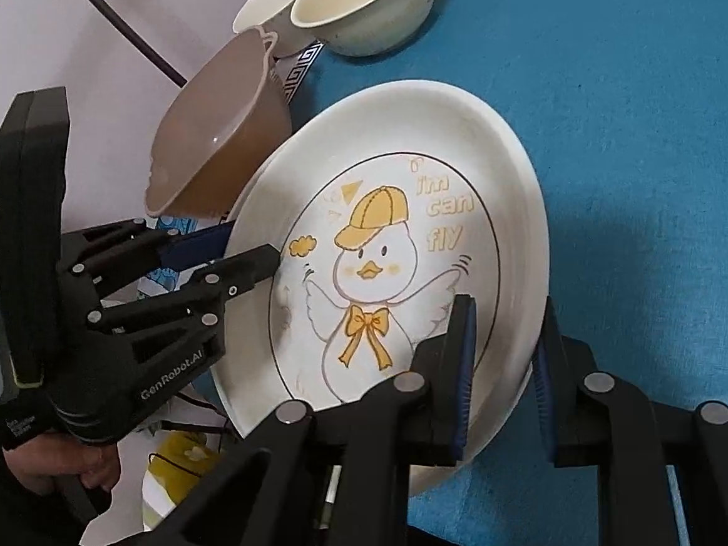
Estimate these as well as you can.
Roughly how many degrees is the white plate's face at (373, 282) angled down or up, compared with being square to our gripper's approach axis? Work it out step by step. Normal (right, down, forward): [-0.63, -0.25, -0.73]
Fingers: [0.32, -0.41, 0.86]
Result: up by 39 deg
